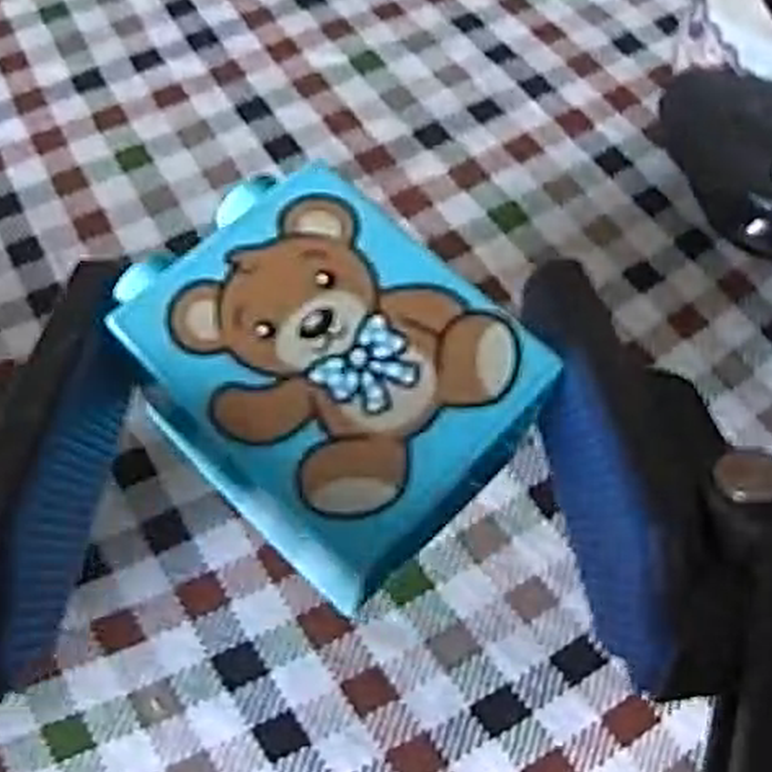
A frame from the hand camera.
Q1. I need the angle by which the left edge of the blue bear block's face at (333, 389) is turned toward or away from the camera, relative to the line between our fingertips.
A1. toward the camera by 1°

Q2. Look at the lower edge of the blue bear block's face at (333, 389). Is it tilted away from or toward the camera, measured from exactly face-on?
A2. toward the camera

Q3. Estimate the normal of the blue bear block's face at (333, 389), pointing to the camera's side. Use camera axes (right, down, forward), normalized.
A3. (0.08, -0.38, -0.92)

